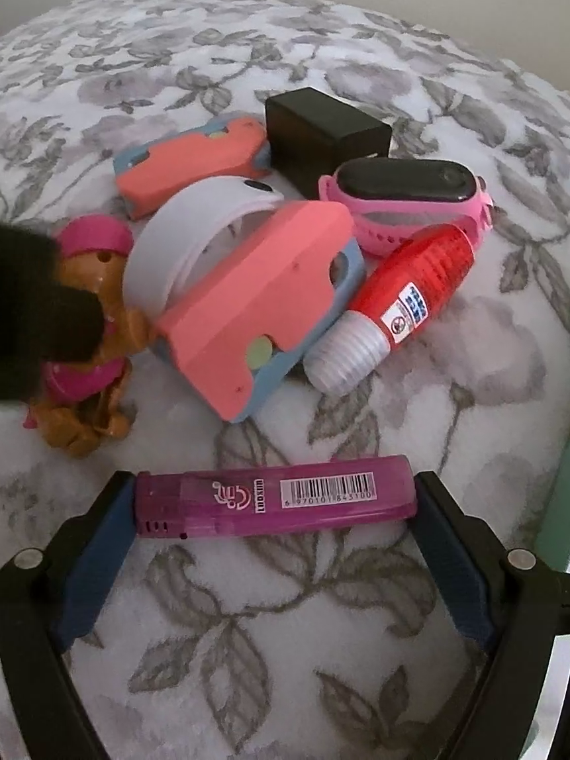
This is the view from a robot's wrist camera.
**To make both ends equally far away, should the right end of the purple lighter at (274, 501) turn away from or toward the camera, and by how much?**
0 degrees

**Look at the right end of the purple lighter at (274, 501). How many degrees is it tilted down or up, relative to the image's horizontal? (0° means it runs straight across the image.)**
up by 4 degrees

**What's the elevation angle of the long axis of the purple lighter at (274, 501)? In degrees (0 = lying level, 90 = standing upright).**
1 degree

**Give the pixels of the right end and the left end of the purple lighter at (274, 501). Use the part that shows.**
(414, 485) and (134, 506)

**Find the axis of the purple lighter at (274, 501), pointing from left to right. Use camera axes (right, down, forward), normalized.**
[1.00, -0.07, 0.05]

